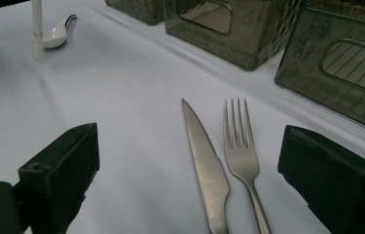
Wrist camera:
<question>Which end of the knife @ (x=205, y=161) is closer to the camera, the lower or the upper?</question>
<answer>lower</answer>
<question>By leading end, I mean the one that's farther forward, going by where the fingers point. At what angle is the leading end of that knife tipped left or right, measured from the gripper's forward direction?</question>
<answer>left by 8 degrees</answer>
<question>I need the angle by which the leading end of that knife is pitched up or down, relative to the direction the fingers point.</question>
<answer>up by 29 degrees</answer>
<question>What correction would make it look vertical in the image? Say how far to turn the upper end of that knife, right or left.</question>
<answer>turn it right by 16 degrees</answer>
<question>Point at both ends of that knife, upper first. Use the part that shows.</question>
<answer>(x=187, y=98) and (x=225, y=233)</answer>
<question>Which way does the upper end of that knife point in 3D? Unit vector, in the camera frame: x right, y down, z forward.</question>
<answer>(-0.17, -0.72, 0.67)</answer>
